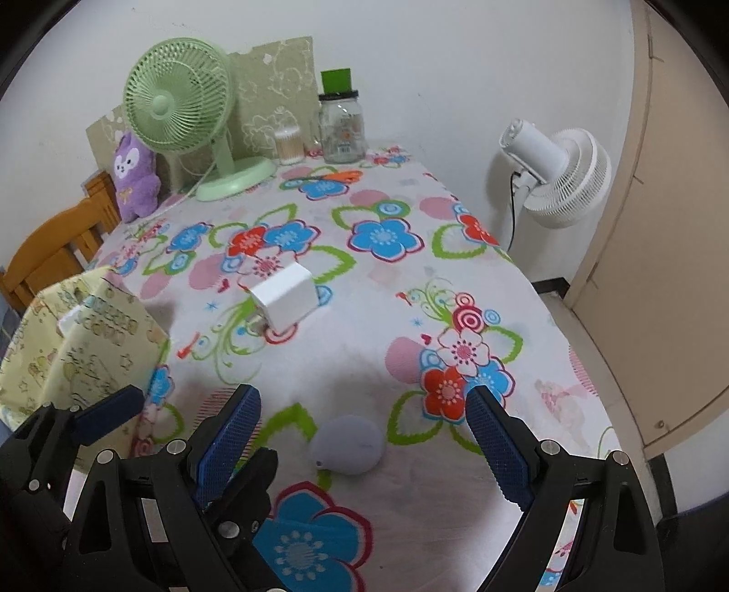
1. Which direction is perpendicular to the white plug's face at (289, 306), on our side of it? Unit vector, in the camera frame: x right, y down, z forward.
(0.71, 0.46, -0.53)
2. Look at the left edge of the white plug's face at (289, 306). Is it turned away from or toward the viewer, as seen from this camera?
Toward
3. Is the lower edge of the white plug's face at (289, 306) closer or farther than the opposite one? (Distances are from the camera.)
Farther
